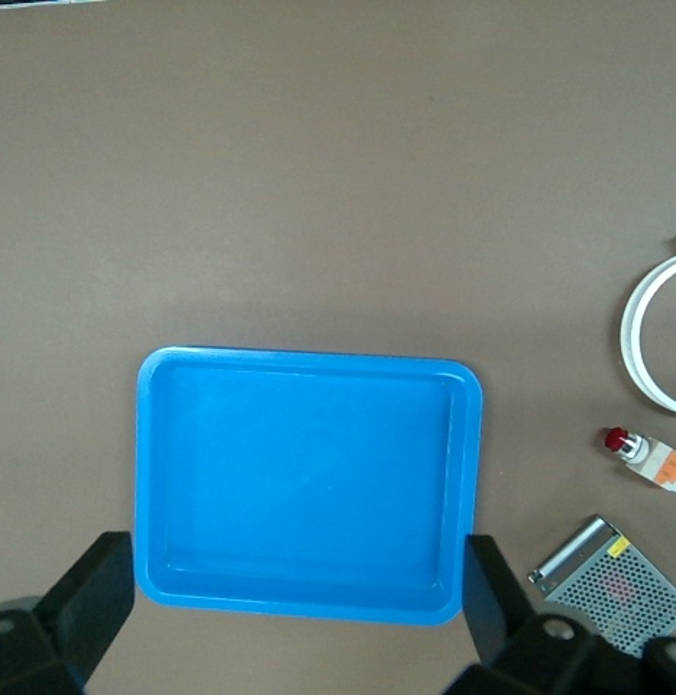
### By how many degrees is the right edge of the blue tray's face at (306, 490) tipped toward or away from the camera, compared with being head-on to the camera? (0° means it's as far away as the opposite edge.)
Toward the camera by 5°.

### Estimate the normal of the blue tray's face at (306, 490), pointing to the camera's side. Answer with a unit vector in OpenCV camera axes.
[-0.03, 0.07, -1.00]

